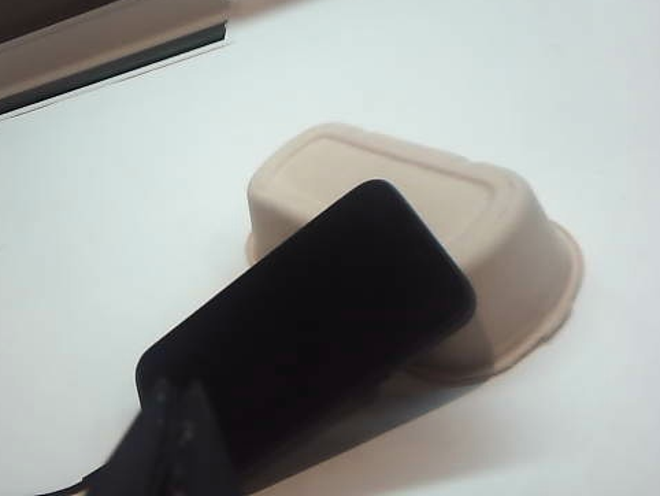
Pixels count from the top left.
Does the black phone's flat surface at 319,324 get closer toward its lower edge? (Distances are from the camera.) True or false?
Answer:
True.
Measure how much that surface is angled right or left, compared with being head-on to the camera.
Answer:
Left by 27°.
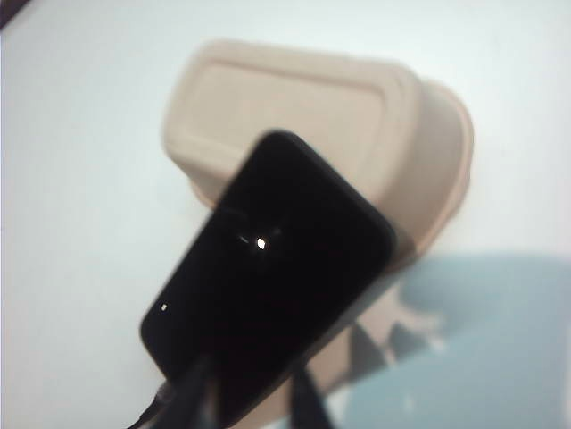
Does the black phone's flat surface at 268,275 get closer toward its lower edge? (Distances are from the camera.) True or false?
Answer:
False.
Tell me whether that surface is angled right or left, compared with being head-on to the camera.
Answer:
Left.
